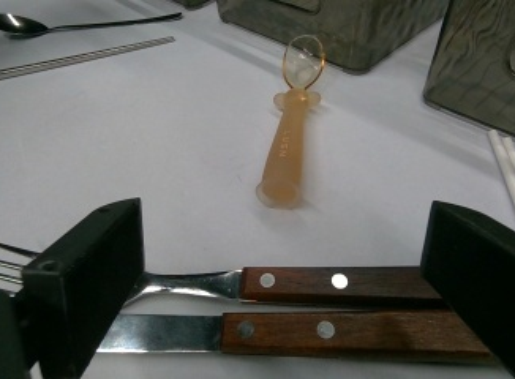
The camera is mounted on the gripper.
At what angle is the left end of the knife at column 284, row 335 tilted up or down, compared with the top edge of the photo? 0 degrees.
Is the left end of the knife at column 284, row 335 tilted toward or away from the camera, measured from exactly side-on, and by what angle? Away from the camera by 5 degrees.
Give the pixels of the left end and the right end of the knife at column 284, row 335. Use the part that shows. column 101, row 335 and column 486, row 334
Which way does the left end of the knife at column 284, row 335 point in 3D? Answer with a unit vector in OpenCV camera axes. (-0.99, 0.07, 0.13)
